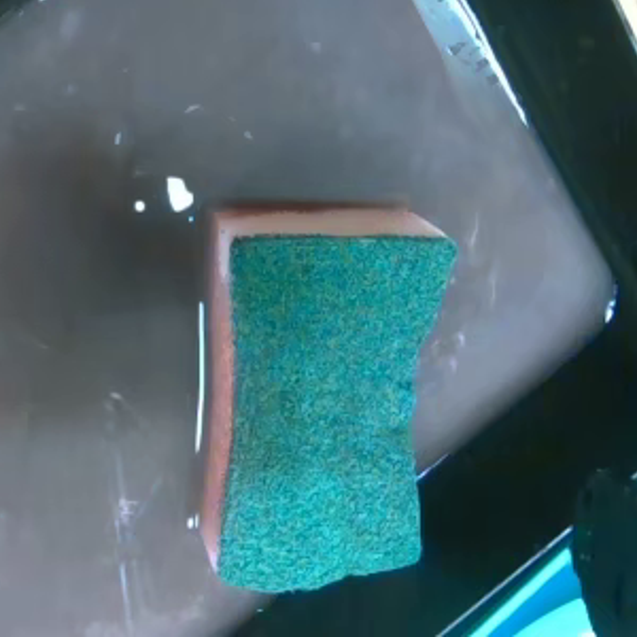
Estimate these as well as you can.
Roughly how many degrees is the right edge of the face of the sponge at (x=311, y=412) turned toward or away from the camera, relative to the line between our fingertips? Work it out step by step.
Normal (right, down, forward): [0.28, 0.29, -0.91]
Line between the fingertips: [0.99, 0.01, 0.11]
Result: Away from the camera by 10°

